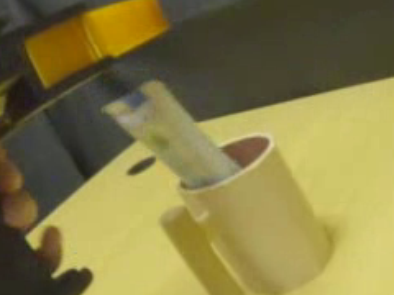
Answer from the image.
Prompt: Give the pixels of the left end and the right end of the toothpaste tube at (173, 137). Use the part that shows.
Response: (124, 87) and (225, 185)

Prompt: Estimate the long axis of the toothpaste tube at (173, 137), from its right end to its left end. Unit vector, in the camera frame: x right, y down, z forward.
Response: [-0.64, -0.64, -0.42]

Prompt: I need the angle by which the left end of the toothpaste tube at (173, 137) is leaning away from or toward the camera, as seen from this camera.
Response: 22° toward the camera.

